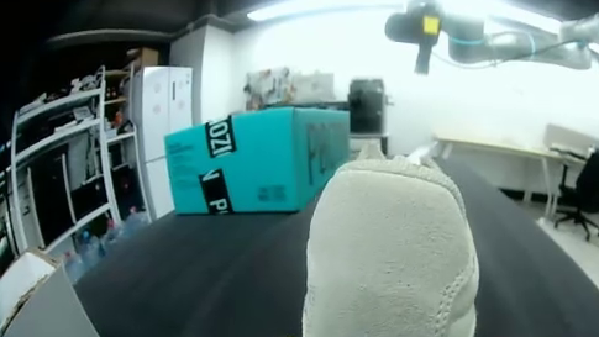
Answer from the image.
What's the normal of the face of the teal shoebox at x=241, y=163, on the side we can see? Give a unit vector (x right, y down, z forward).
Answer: [-0.35, 0.20, -0.91]
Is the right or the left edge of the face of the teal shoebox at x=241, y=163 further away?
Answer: left
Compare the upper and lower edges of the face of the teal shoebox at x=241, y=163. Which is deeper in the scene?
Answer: lower
